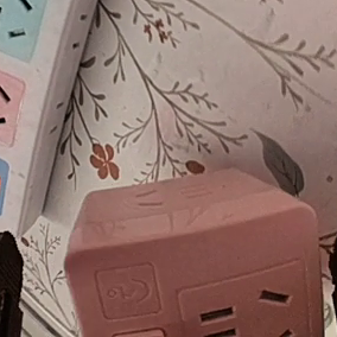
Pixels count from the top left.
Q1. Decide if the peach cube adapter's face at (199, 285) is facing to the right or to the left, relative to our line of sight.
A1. right

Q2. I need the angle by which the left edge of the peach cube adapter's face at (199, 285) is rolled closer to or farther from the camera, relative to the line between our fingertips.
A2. closer by 6 degrees

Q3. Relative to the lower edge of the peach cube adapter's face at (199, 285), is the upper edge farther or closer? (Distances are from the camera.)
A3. closer

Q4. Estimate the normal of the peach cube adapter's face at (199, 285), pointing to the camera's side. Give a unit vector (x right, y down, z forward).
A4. x=0.09, y=0.09, z=-0.99

